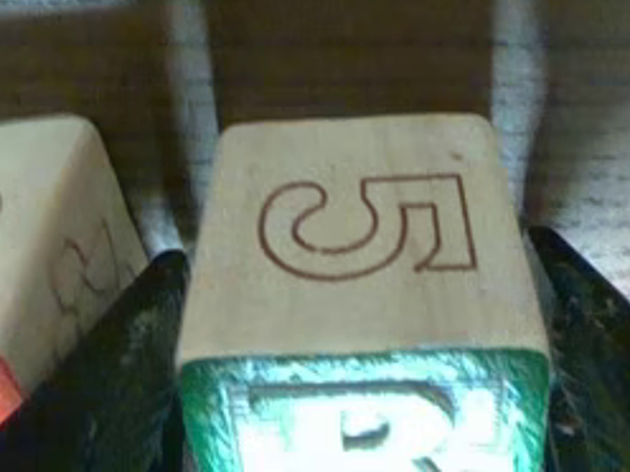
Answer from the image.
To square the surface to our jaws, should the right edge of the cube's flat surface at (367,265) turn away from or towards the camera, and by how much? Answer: turn it 2 degrees away from the camera
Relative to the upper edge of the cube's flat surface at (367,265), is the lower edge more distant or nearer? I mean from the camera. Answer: nearer
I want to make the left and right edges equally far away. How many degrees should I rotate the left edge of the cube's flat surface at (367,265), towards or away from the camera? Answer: turn it 1 degree towards the camera
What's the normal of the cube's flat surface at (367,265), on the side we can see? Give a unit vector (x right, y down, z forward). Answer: (-0.05, -0.57, -0.82)
